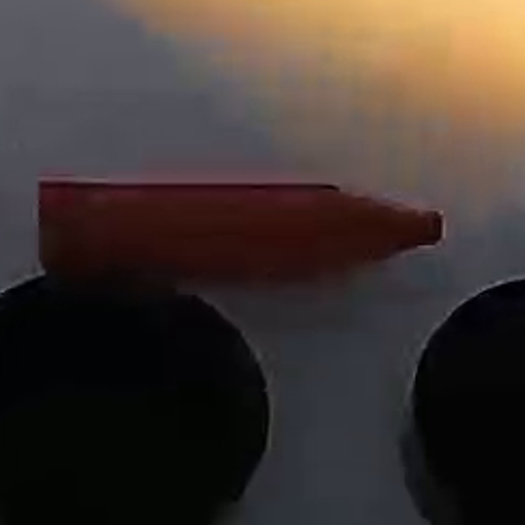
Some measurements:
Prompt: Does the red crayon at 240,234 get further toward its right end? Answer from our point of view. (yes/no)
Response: Yes

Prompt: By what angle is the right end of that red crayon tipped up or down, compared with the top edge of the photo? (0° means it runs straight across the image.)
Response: 1° down

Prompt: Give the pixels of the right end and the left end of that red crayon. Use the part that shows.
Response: 444,234 and 36,227

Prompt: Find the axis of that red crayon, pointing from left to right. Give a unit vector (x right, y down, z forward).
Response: x=0.98, y=0.01, z=0.18

